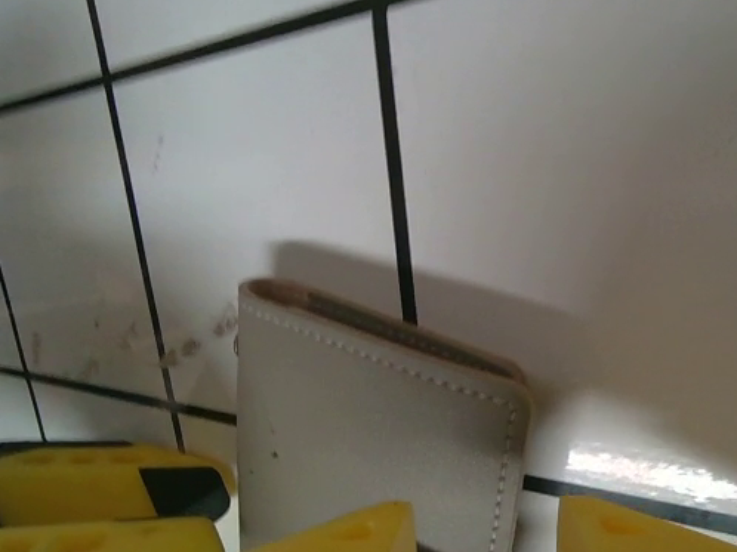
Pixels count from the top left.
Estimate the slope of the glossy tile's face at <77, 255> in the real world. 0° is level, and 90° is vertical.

0°.

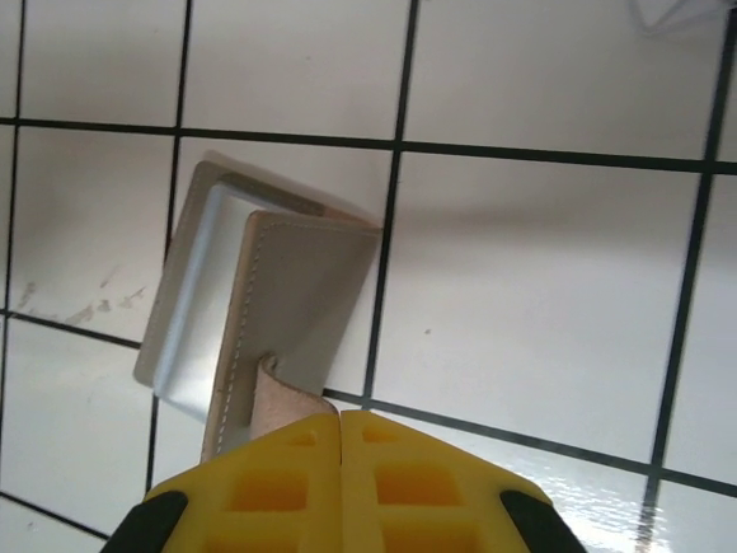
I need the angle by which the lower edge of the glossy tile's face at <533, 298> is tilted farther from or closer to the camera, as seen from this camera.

7° farther from the camera.

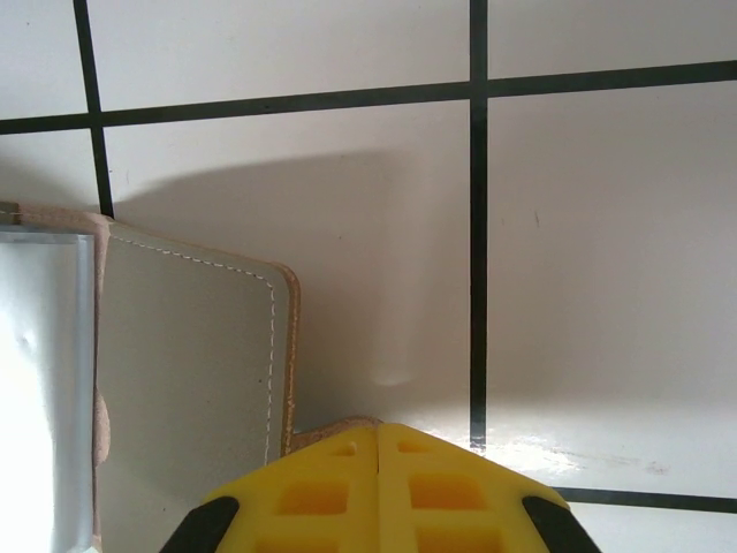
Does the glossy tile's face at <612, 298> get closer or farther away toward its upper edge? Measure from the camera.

Closer.

